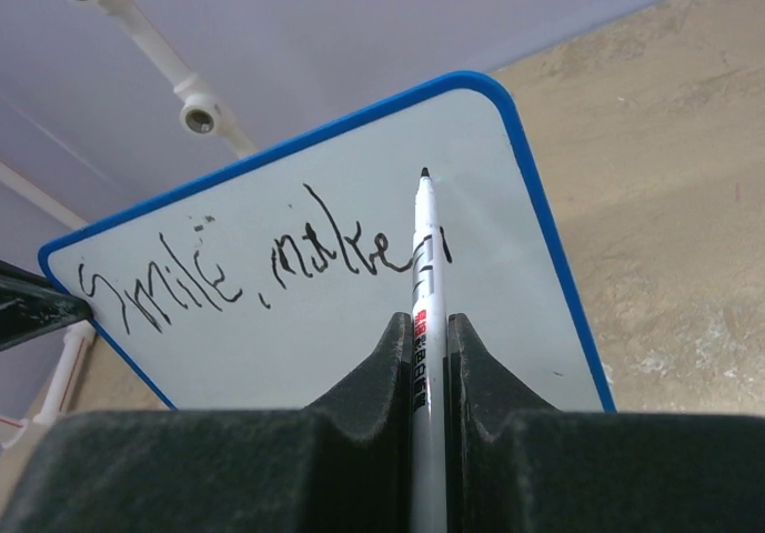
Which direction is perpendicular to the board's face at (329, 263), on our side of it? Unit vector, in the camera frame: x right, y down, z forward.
(-0.31, 0.52, -0.80)
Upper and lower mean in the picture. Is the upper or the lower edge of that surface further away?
lower
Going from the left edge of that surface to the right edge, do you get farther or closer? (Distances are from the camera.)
closer
